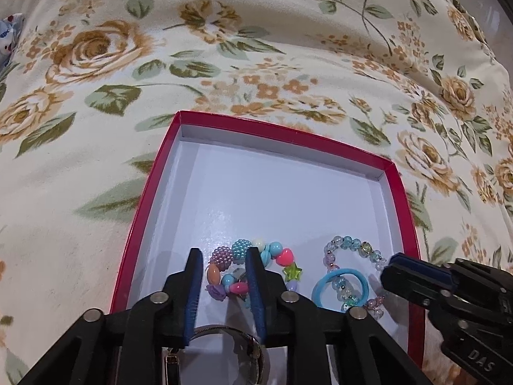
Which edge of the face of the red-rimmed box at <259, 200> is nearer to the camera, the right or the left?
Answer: Left
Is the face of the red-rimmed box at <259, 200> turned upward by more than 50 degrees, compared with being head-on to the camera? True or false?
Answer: False
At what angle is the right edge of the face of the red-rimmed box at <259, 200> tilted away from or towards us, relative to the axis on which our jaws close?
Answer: Away by 6 degrees
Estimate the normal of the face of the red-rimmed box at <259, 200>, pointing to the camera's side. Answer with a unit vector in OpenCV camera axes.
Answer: (0.24, -0.50, -0.83)
